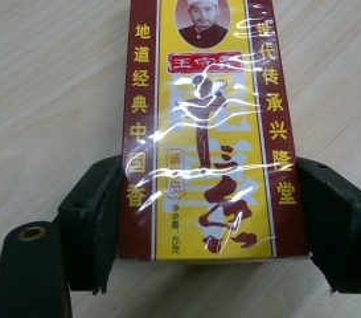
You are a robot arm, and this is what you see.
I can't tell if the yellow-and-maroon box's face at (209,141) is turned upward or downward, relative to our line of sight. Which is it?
upward
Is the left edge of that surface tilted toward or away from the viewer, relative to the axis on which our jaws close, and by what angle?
1° away from the viewer
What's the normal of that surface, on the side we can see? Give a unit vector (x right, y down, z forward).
(-0.03, -0.33, -0.94)
